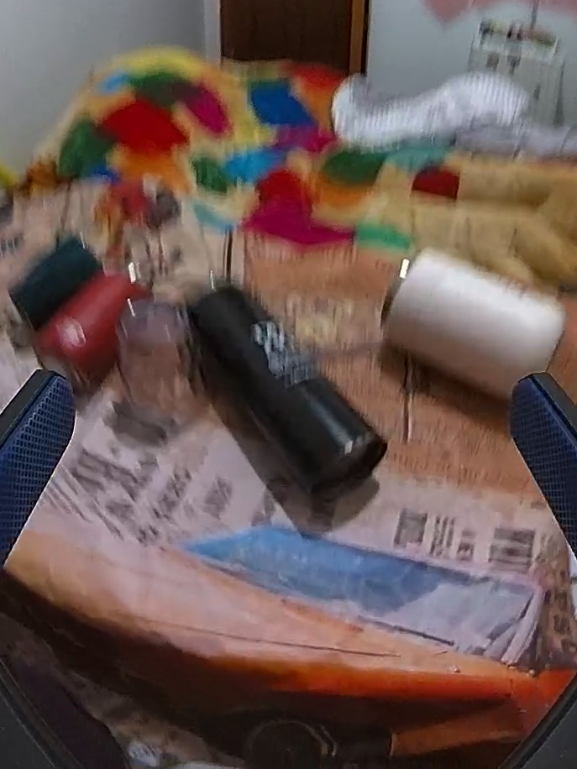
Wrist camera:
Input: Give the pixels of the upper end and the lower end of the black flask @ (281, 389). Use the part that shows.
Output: (210, 289) and (355, 486)
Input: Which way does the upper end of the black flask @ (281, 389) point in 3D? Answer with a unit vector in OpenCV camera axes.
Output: (-0.52, -0.70, 0.49)
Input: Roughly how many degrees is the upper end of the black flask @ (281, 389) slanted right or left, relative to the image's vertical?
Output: 37° left
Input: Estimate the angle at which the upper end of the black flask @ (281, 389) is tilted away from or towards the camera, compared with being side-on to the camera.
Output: 31° away from the camera
